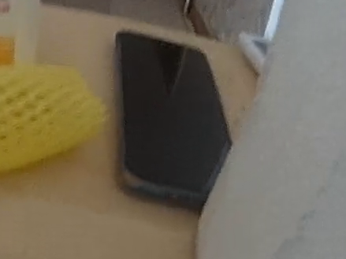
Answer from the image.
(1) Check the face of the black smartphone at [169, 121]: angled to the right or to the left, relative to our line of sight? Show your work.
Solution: Normal (right, down, forward): [0.32, -0.76, -0.57]
Result: right
